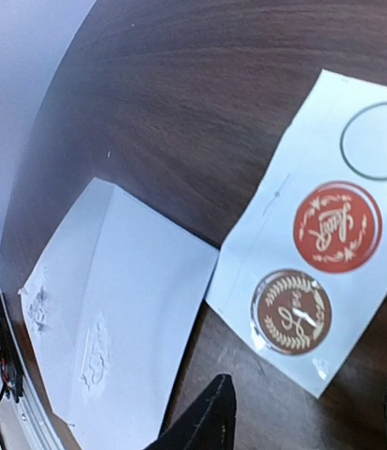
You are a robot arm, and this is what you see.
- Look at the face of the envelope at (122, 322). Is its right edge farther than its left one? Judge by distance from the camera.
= No.
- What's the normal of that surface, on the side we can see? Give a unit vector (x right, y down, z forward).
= (-0.71, -0.17, -0.69)
